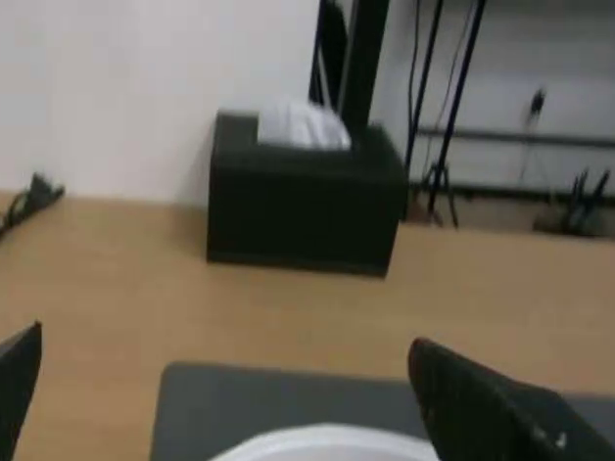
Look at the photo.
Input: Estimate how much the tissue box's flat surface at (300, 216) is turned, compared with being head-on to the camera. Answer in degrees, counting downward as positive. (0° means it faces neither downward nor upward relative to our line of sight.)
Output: 25
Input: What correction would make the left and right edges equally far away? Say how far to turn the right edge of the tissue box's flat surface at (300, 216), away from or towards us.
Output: turn it 6 deg towards us
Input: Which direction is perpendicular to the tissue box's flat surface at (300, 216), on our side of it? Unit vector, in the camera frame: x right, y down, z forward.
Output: x=0.11, y=0.43, z=-0.89
